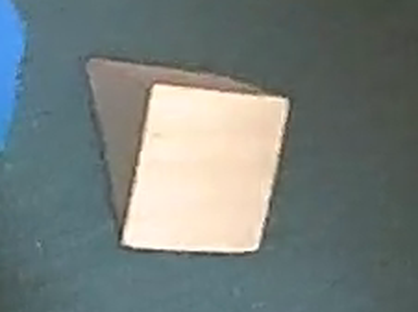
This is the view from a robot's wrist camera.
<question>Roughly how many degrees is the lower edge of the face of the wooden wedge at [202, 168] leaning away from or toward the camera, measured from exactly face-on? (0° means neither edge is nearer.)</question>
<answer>Away from the camera by 17°.</answer>
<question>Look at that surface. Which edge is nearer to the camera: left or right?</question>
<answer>The left edge.</answer>
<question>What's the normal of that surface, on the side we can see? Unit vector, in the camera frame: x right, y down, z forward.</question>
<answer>[0.51, 0.24, -0.83]</answer>
